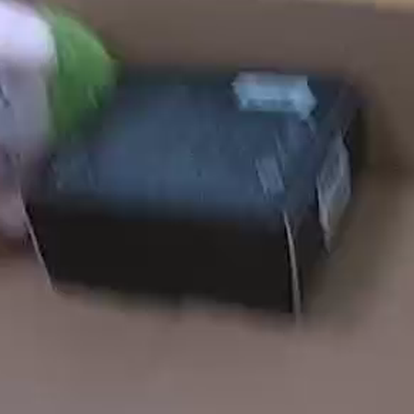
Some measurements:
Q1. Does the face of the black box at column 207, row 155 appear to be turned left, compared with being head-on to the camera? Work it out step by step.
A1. Normal (right, down, forward): [-0.14, -0.80, -0.59]
Result: yes

